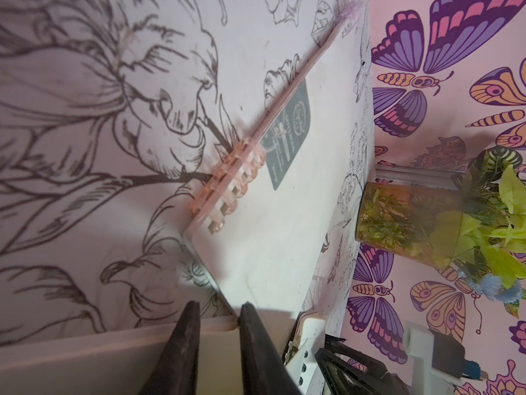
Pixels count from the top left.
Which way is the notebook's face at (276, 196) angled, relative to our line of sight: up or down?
down
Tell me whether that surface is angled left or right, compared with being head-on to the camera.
right
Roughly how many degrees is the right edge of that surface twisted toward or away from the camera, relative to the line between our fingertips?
away by 51 deg
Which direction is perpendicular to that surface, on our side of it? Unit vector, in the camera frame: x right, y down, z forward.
x=0.87, y=0.19, z=-0.45
